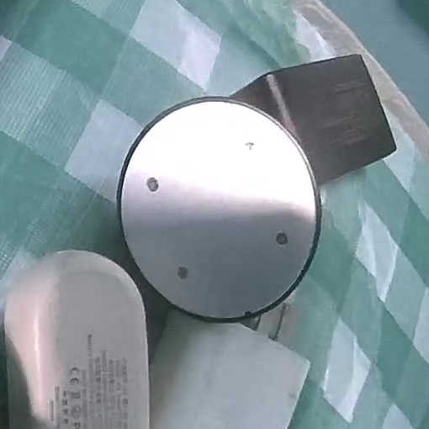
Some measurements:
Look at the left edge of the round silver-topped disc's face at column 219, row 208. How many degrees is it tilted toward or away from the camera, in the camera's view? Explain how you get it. Normal (right, down, forward): x=-0.09, y=0.05, z=-0.99
Result: 5° away.
